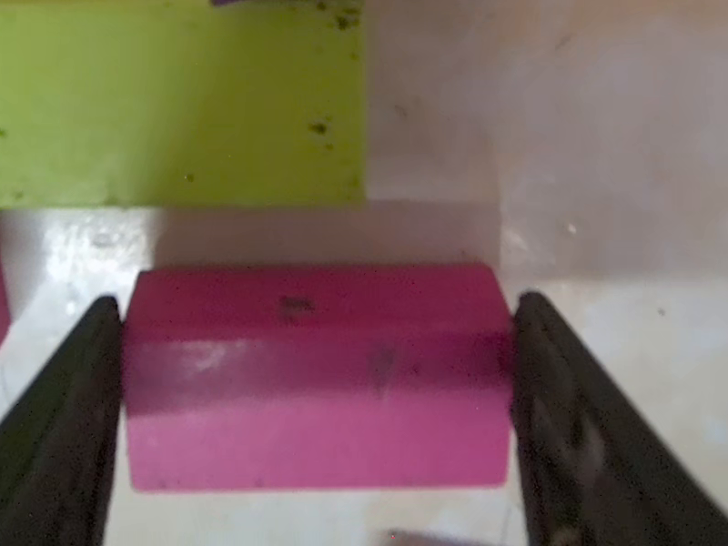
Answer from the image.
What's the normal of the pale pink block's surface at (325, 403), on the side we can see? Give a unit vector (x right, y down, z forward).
x=0.09, y=0.57, z=-0.82
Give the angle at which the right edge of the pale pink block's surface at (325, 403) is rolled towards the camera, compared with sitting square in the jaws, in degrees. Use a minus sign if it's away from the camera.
0
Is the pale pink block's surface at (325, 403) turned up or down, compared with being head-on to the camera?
down
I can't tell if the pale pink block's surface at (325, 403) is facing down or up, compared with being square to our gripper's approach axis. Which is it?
up
